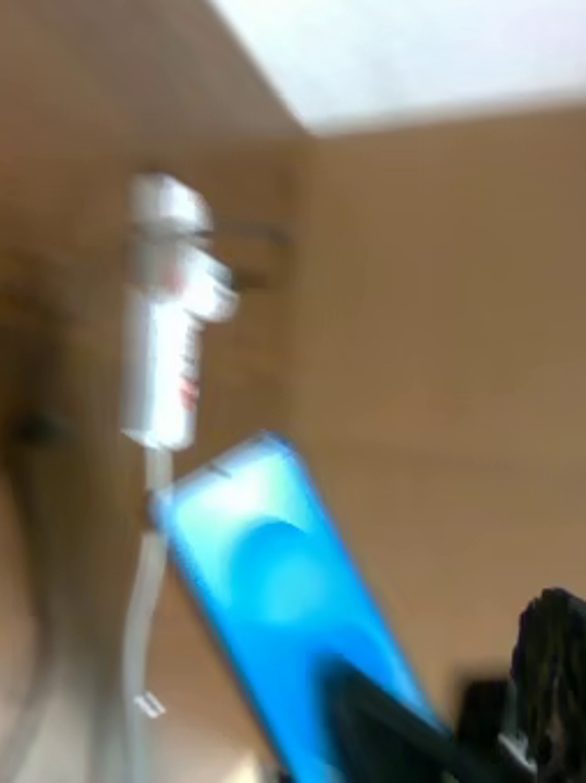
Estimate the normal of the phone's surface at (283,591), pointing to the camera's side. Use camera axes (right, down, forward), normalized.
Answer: x=0.53, y=-0.30, z=-0.80
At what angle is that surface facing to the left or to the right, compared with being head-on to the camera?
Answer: To the right by 31 degrees.
